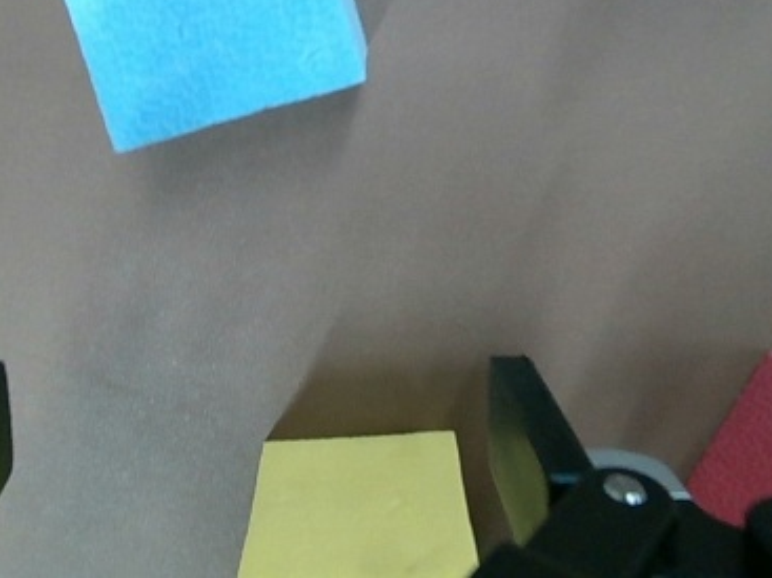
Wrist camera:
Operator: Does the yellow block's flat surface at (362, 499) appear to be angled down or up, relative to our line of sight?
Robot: Up
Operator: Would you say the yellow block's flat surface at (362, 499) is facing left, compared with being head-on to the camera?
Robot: Yes
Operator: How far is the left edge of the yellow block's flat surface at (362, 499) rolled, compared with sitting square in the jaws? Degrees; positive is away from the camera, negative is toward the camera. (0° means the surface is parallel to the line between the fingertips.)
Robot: 6
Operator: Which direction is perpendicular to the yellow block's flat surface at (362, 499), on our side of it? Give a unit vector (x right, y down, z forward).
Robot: (-0.10, -0.92, -0.39)
